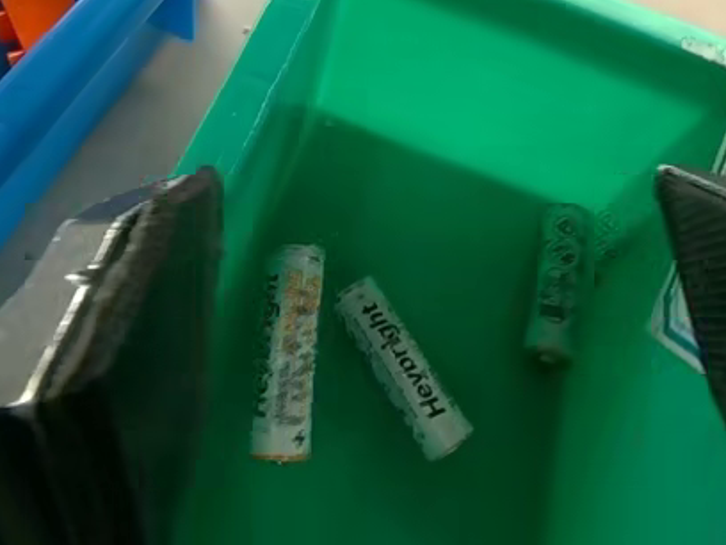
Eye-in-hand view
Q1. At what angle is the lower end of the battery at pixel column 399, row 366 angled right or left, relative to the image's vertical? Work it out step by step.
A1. Ends: lower column 453, row 451; upper column 349, row 287
Result: Right by 32°.

